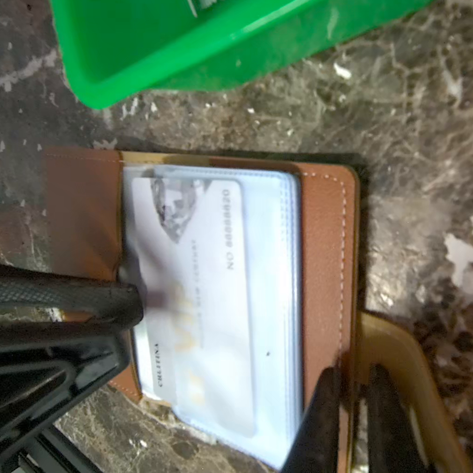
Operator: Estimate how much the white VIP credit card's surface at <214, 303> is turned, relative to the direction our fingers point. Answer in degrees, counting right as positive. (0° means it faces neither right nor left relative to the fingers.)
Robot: -25
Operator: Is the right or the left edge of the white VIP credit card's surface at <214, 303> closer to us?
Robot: right
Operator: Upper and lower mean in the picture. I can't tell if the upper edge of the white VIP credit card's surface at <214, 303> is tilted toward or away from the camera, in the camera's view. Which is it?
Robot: toward
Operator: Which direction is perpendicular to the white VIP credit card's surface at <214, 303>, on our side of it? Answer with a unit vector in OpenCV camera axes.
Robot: (-0.68, 0.22, -0.70)
